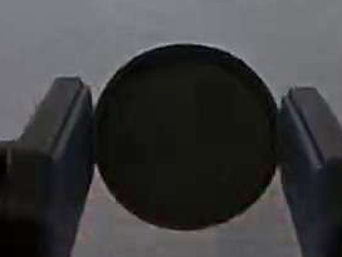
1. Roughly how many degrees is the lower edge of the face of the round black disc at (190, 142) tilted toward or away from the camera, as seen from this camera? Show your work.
Normal (right, down, forward): [-0.10, 0.10, -0.99]
Result: Away by 7 degrees.
